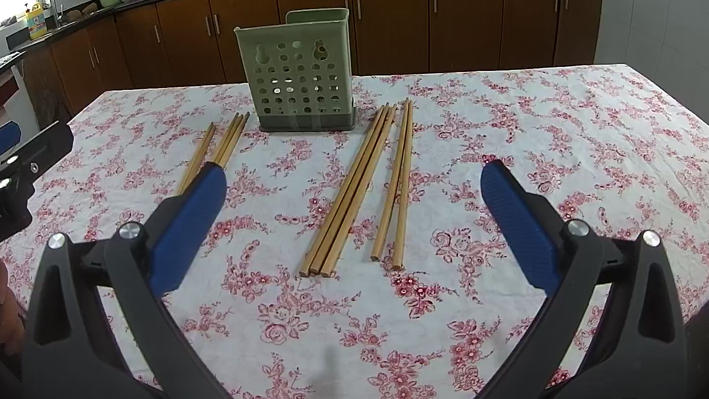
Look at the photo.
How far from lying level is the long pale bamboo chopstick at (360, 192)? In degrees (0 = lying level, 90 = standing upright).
0°.
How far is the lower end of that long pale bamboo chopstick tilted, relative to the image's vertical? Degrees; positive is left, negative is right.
23
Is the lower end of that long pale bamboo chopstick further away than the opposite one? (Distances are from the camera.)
Nope.
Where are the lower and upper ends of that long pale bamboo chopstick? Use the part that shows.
(324, 276) and (394, 106)
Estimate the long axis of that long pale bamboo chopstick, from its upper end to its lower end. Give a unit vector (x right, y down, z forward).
x=-0.30, y=0.72, z=-0.63
